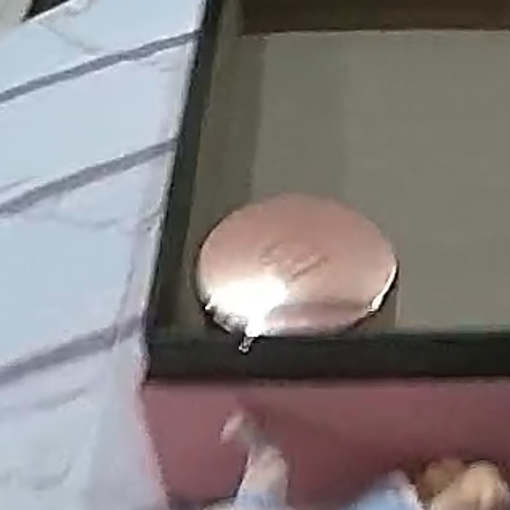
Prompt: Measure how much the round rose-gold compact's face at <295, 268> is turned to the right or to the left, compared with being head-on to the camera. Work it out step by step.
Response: Normal (right, down, forward): [-0.06, -0.70, -0.72]
Result: Left by 2°

